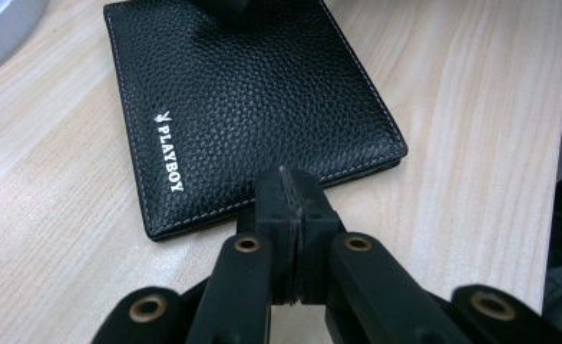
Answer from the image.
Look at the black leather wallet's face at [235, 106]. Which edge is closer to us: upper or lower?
the lower edge
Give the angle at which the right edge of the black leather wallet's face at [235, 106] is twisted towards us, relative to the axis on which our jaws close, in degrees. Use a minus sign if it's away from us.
0
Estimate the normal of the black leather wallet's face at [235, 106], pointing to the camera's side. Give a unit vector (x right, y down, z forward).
(0.07, -0.38, -0.92)
